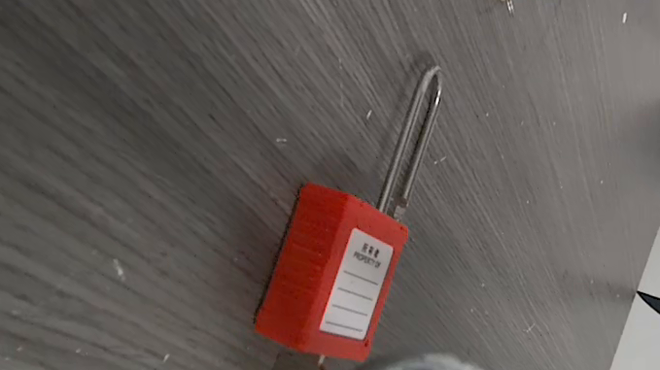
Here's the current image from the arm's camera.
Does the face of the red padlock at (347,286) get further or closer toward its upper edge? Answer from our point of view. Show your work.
Normal (right, down, forward): x=0.76, y=0.22, z=-0.61
Result: Closer.
